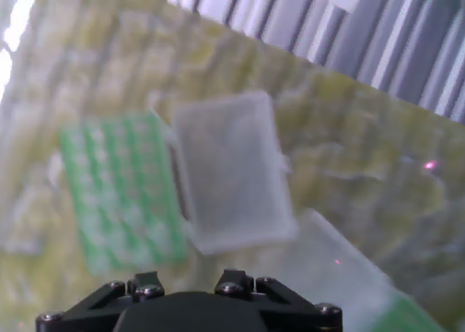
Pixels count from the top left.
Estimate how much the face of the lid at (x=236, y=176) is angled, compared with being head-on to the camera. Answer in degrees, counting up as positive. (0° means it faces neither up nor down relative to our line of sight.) -3
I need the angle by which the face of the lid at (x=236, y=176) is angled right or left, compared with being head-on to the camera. Right by 5 degrees
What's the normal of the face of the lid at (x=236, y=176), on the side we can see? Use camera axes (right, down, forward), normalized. (0.08, 0.02, -1.00)
